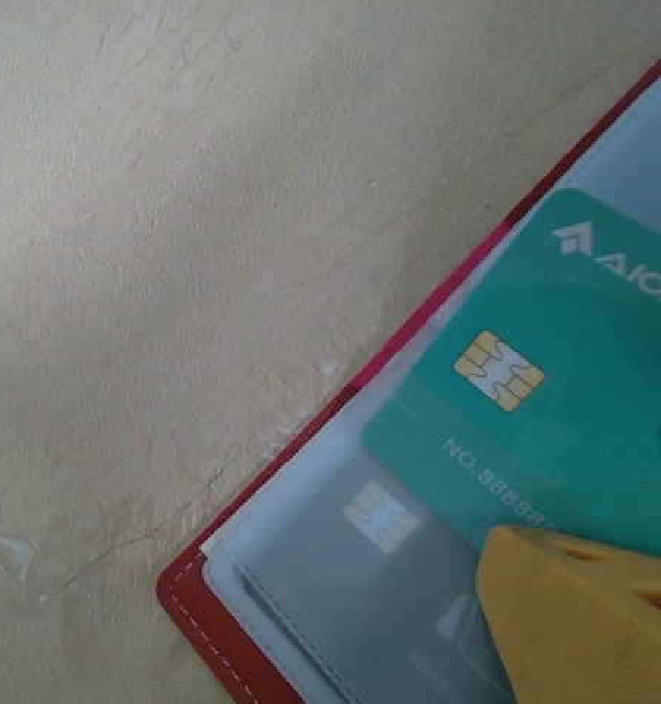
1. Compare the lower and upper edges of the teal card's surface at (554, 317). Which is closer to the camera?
Lower.
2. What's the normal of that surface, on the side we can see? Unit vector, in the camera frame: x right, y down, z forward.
(-0.35, -0.31, -0.88)
